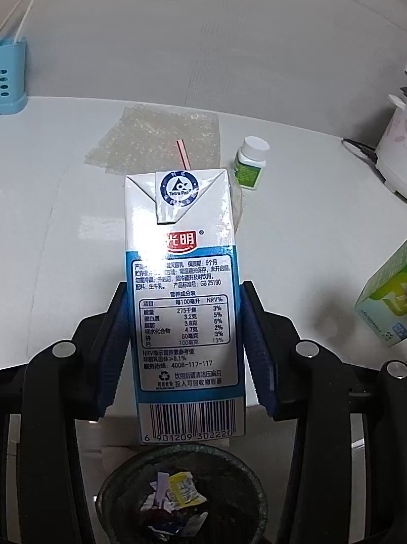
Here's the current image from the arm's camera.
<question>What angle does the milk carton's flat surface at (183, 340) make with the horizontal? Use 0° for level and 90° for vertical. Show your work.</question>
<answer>Normal (right, down, forward): [0.03, -0.10, -0.99]
Up: [0.24, -0.59, -0.77]
Result: 34 degrees</answer>
